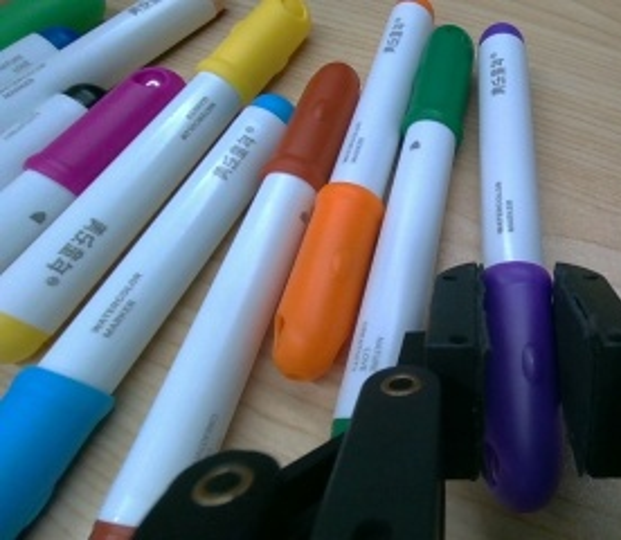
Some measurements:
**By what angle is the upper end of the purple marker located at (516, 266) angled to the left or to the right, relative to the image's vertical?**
4° left

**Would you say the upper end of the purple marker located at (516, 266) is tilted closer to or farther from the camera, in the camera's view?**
farther

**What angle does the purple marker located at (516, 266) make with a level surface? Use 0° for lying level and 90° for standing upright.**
0°

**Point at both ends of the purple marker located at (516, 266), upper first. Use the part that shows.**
(498, 23) and (532, 509)

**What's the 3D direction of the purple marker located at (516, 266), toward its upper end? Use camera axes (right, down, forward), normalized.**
(0.14, -0.87, 0.47)

